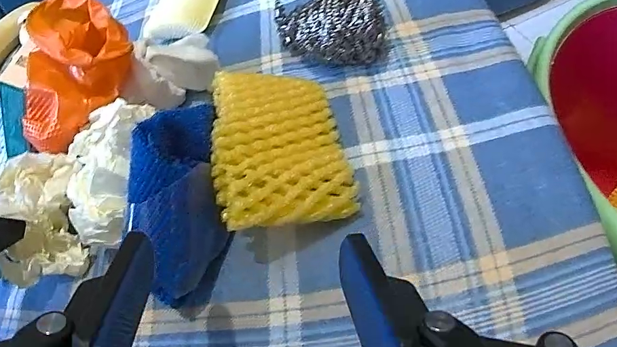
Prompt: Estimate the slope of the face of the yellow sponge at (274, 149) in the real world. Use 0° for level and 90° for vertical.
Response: 32 degrees

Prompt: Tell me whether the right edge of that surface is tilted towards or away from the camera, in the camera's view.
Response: away from the camera

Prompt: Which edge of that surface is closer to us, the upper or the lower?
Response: the lower edge

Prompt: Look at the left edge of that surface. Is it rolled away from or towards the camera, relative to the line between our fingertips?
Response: towards the camera

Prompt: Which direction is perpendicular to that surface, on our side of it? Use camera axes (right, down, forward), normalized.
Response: x=0.34, y=-0.57, z=-0.75

